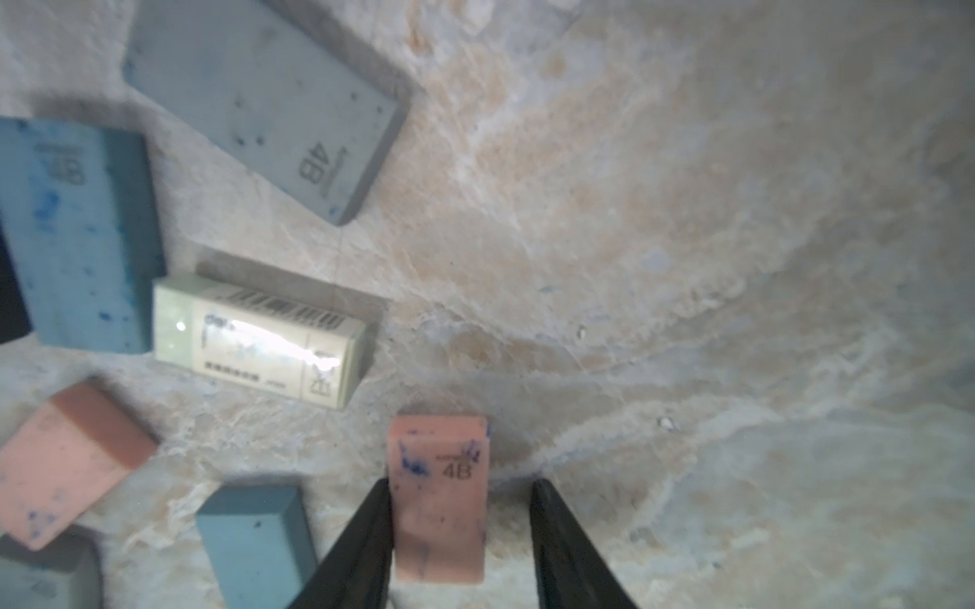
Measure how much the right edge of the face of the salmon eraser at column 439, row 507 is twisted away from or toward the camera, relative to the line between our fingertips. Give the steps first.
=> Normal (right, down, forward): [0.03, 0.25, -0.97]
Line between the fingertips: [1.00, 0.01, 0.06]
Result: 1 deg toward
